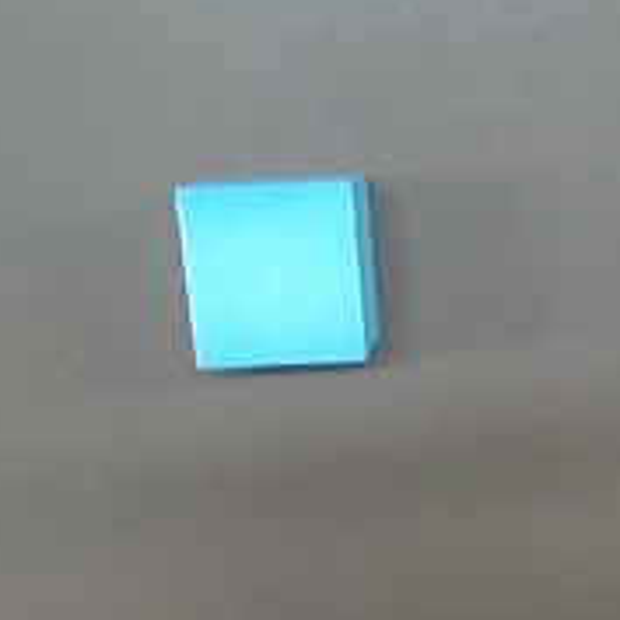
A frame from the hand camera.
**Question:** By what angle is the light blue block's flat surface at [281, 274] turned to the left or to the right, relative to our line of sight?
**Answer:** 4° to the left.

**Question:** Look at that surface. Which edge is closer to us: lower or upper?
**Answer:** The upper edge.

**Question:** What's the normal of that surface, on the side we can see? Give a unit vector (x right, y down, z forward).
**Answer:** x=-0.05, y=0.21, z=-0.98

